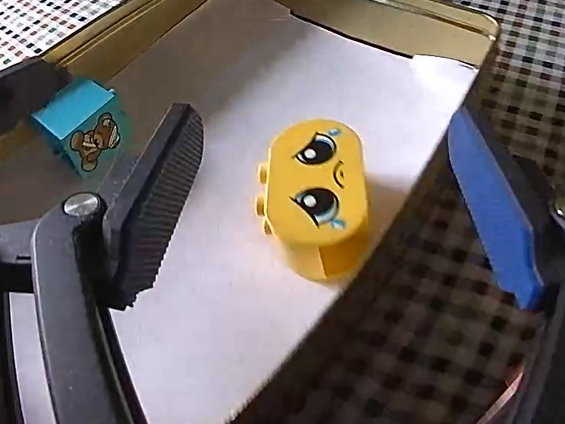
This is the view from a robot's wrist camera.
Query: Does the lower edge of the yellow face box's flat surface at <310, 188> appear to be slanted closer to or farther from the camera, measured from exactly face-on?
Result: closer to the camera
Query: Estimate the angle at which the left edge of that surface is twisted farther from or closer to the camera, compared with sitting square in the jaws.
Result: farther from the camera by 6°
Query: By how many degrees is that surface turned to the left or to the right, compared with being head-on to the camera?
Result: to the left by 9°
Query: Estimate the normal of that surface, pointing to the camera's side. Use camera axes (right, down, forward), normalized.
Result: [-0.17, -0.52, -0.84]
